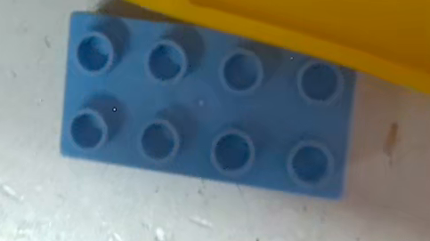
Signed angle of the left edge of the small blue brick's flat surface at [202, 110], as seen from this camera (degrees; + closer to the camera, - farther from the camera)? -8
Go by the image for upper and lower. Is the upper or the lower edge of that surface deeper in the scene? the lower edge
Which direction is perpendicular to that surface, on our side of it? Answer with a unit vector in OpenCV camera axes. (-0.11, 0.21, -0.97)
